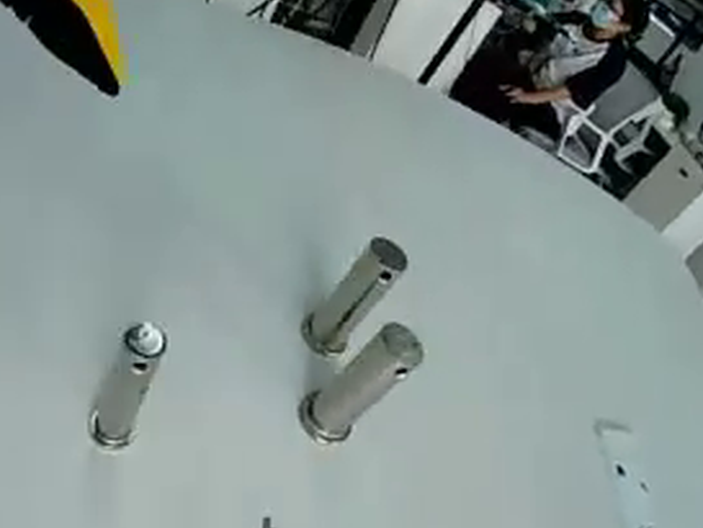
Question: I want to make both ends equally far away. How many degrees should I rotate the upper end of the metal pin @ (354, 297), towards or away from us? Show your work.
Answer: Ends: upper (397, 246); lower (311, 348)
Axis, lower to upper (right, down, forward): [0.51, -0.64, -0.57]
Result: Turn it away from us by 38°.

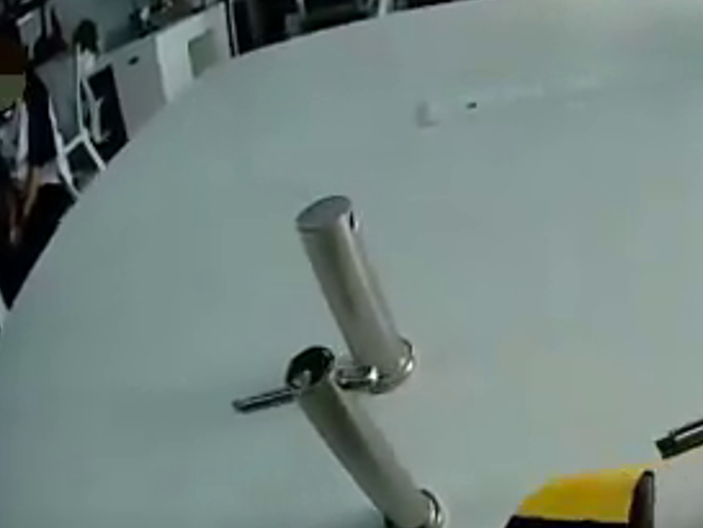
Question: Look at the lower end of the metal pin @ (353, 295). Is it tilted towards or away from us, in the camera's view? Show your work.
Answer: Ends: lower (396, 385); upper (317, 201)
Axis, upper to lower (right, down, forward): [0.34, 0.81, 0.48]
Result: Away from us.

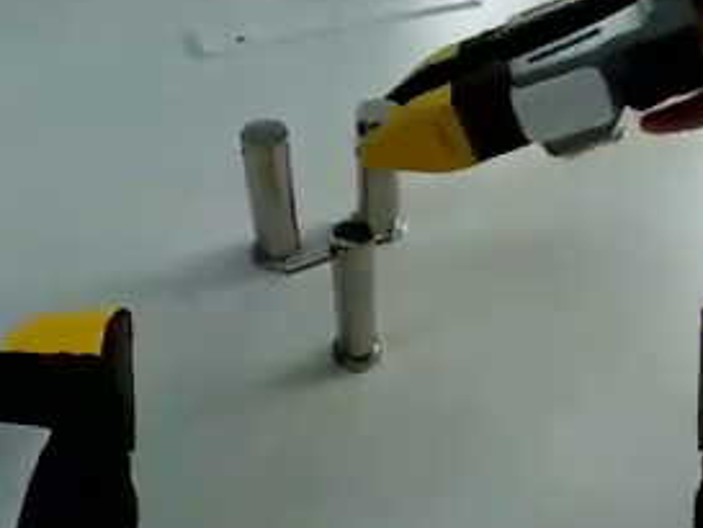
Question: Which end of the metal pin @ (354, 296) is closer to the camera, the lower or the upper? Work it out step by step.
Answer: Ends: upper (351, 220); lower (357, 372)
Axis, lower to upper (right, down, forward): [-0.02, -0.71, -0.70]
Result: The upper end.

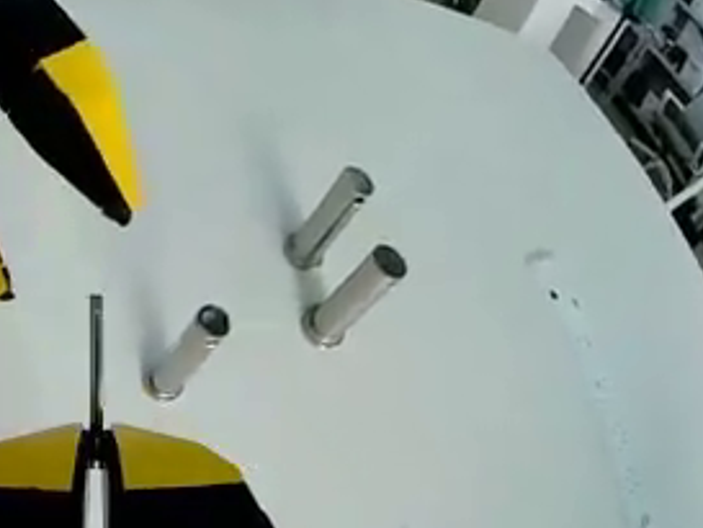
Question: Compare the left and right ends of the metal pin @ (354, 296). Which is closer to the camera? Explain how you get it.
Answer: Ends: left (311, 338); right (397, 253)
Axis, right to left (right, down, forward): [-0.55, 0.57, 0.61]
Result: The right end.

